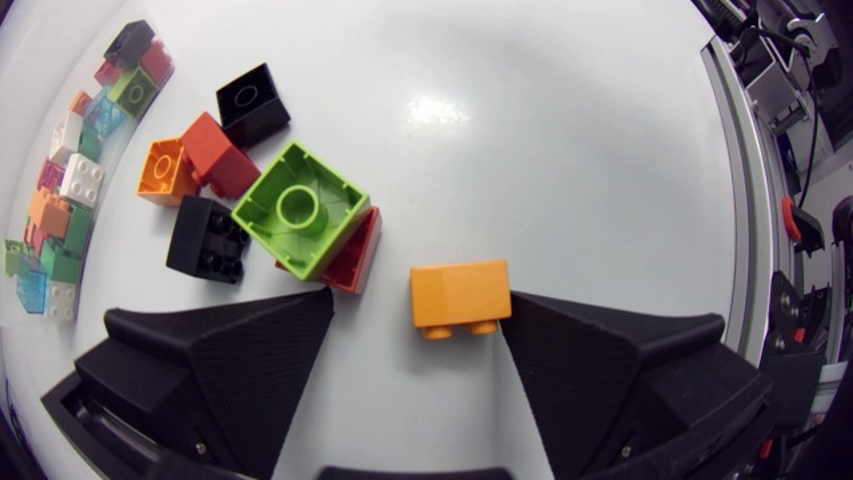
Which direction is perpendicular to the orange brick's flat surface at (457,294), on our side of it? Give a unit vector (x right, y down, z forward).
x=0.05, y=-0.21, z=-0.98
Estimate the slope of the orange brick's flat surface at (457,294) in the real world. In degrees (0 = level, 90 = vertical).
1°
